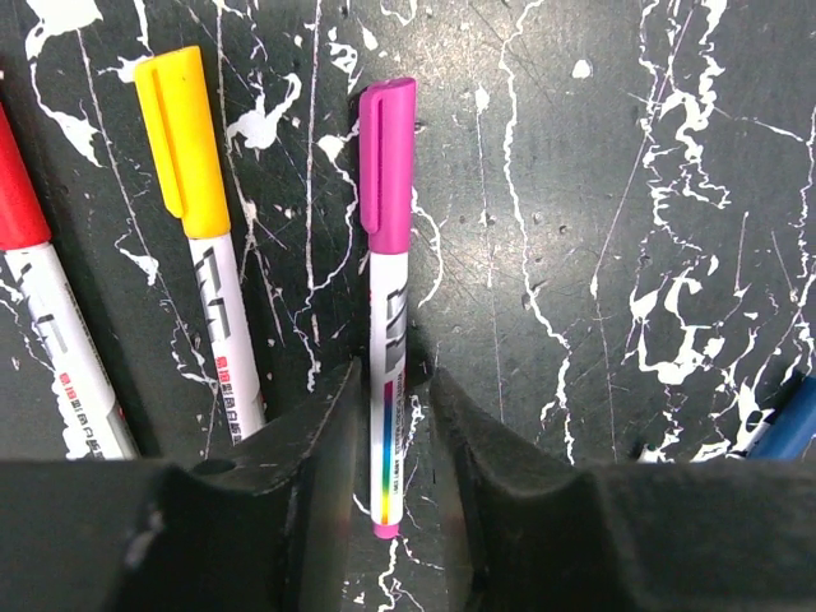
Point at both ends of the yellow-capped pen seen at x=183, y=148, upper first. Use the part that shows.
x=161, y=47 and x=203, y=238
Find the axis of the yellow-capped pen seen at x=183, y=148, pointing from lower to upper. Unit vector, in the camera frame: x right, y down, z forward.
(-0.06, -0.93, -0.37)
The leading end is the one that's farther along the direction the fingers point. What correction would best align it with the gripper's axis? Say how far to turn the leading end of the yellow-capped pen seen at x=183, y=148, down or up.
Turn it 62 degrees down.
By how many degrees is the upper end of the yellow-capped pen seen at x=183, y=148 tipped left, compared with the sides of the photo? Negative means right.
12
